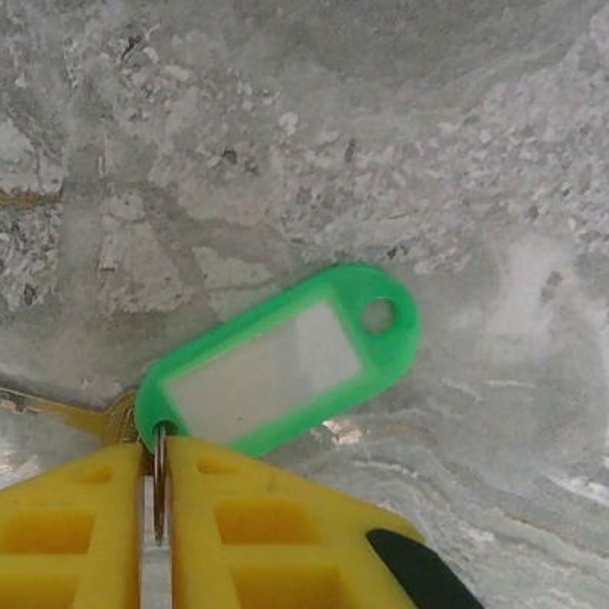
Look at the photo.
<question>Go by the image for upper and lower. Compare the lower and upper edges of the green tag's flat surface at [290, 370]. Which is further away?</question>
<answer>lower</answer>
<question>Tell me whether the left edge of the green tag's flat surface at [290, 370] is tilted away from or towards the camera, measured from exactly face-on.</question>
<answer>towards</answer>
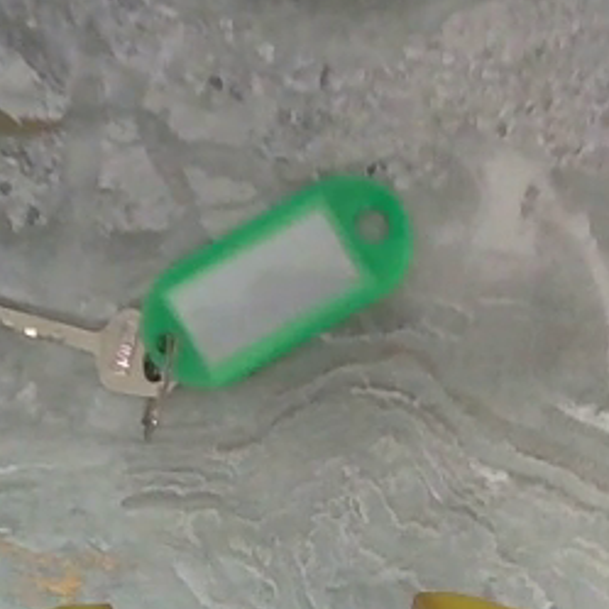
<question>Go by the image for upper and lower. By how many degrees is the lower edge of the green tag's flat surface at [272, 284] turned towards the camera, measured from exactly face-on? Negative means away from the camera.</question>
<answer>1</answer>
